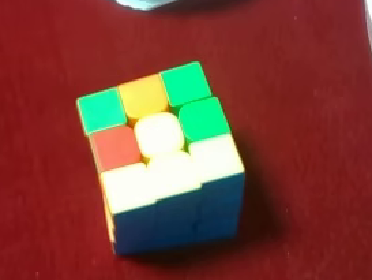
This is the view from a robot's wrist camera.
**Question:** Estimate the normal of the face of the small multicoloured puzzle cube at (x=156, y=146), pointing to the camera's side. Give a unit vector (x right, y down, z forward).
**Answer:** [-0.01, -0.45, -0.89]

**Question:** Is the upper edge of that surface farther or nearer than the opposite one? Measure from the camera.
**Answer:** Farther.

